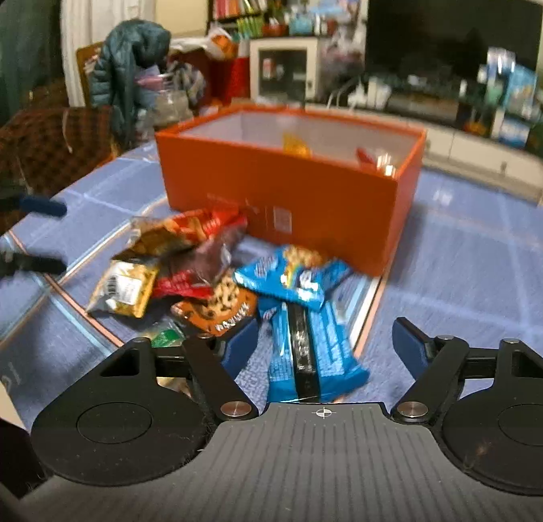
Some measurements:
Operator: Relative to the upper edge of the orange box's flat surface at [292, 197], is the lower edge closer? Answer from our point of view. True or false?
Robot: false
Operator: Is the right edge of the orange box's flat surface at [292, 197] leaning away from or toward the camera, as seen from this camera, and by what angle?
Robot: toward by 33 deg
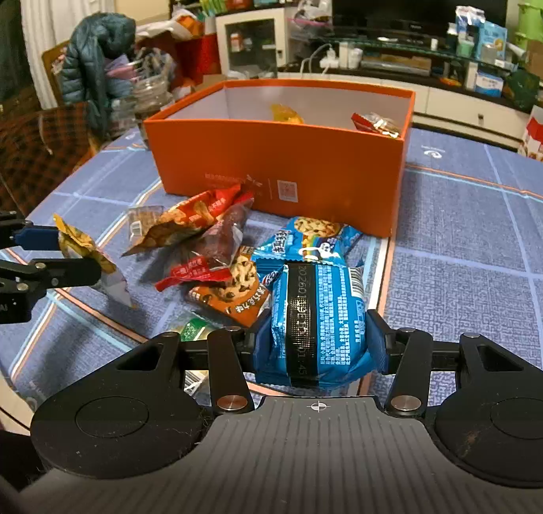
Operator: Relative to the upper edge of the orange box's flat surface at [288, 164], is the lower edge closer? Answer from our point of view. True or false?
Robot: false
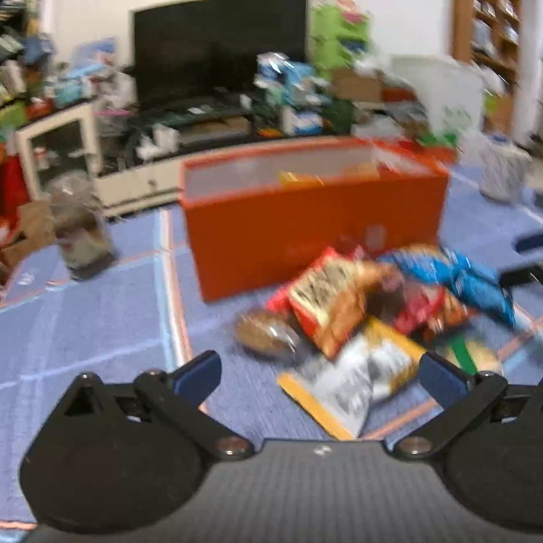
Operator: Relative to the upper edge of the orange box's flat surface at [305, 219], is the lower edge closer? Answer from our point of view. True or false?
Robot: false
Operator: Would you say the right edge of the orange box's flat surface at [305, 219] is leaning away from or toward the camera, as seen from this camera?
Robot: away
